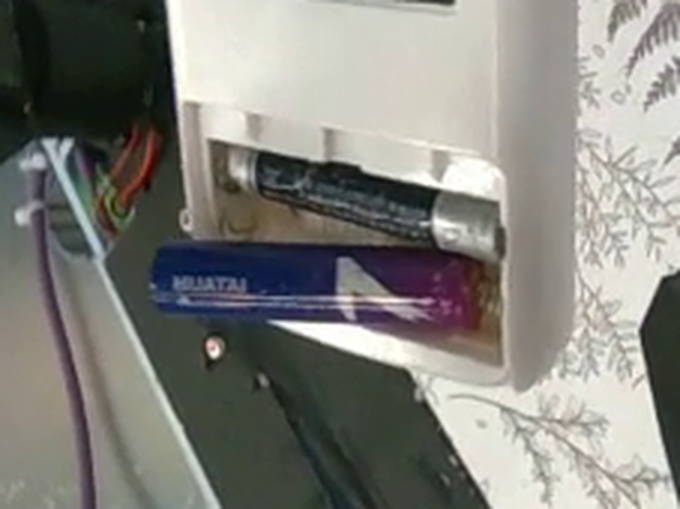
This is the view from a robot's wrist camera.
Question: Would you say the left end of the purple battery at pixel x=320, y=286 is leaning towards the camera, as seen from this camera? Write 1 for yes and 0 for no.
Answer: 0

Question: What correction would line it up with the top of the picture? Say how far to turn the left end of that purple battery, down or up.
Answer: Turn it down by 3°

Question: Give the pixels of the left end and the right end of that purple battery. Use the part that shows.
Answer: x=151, y=277 and x=490, y=294

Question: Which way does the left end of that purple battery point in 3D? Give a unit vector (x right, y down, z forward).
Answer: x=-0.97, y=-0.04, z=0.24

